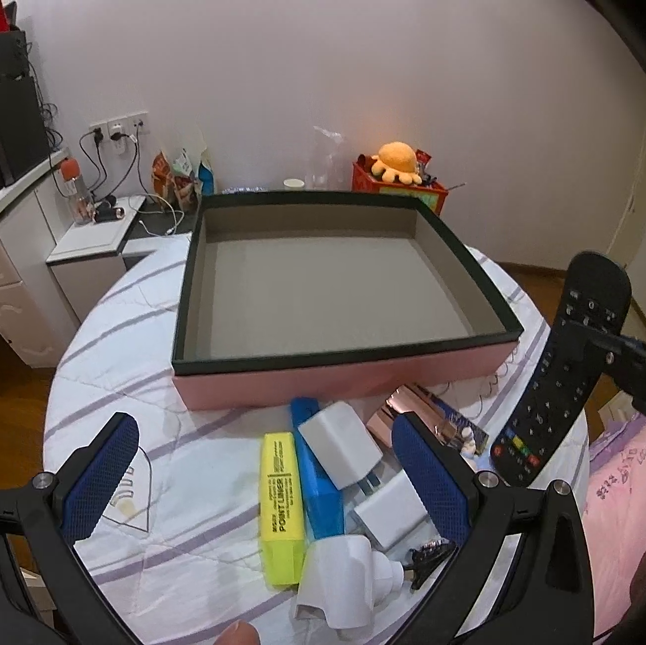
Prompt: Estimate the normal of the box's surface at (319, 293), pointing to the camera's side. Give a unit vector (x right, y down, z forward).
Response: (0.14, -0.66, -0.74)

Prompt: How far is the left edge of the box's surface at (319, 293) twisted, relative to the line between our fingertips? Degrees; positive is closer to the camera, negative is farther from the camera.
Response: -1

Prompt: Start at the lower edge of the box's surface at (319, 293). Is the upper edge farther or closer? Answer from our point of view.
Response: Farther.

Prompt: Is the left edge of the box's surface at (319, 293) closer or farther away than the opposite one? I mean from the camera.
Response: Closer.

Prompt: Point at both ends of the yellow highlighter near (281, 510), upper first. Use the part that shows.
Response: (276, 432) and (285, 586)

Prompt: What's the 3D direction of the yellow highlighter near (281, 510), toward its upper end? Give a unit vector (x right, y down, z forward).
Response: (-0.17, -0.73, 0.66)

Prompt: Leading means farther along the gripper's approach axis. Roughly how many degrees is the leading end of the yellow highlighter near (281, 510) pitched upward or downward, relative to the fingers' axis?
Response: Upward by 32 degrees.

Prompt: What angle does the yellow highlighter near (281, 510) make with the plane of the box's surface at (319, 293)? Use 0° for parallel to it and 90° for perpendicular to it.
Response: 2 degrees.

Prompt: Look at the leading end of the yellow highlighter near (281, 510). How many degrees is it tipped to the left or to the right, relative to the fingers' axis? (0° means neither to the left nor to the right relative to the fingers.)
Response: To the left by 2 degrees.

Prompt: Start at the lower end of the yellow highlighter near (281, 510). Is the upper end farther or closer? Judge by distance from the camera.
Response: Farther.

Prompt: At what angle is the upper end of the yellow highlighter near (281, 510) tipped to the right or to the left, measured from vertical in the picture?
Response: To the left by 4 degrees.

